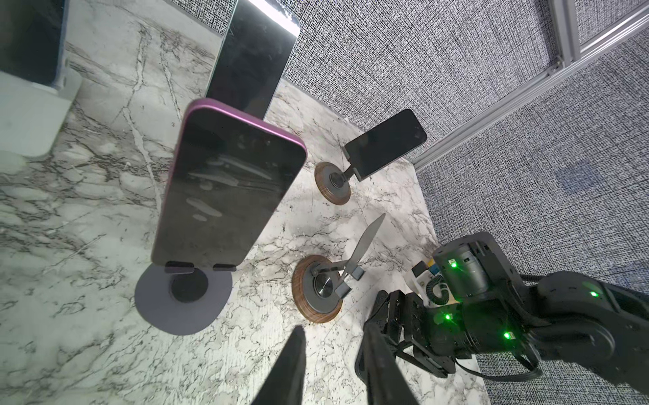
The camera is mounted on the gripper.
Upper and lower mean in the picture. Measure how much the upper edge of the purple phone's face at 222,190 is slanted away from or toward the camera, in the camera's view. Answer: toward the camera by 45°
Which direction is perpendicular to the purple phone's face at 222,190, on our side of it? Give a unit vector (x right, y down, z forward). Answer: [0.28, 0.74, -0.62]
